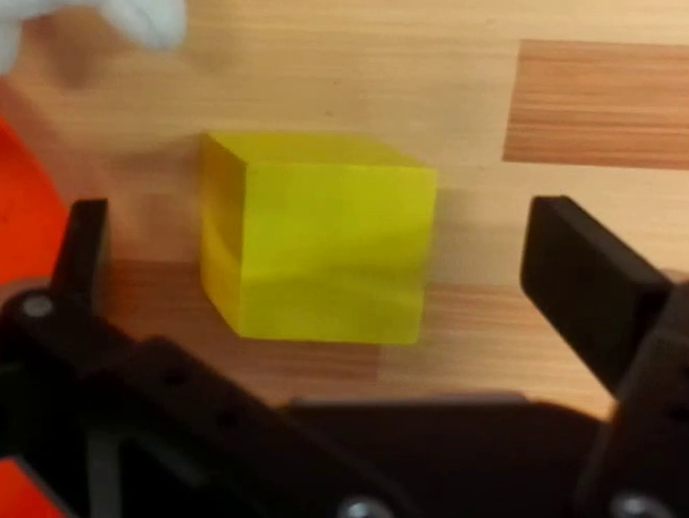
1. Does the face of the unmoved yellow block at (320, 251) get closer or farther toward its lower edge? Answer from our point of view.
farther
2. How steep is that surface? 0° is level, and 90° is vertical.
4 degrees
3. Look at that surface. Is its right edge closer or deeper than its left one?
deeper
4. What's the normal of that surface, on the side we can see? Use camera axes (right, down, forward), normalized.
[0.17, 0.33, -0.93]
